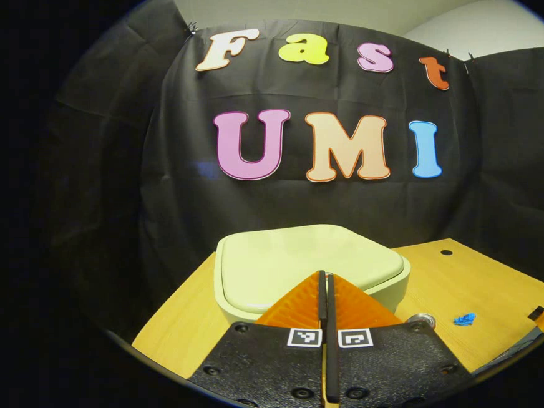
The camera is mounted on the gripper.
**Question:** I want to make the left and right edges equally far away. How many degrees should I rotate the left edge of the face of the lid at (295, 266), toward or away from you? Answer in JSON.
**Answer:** {"turn": "toward", "degrees": 7}

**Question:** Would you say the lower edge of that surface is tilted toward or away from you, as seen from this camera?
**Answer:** toward

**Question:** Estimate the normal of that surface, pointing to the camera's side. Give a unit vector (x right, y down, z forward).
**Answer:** [-0.06, -0.98, -0.21]

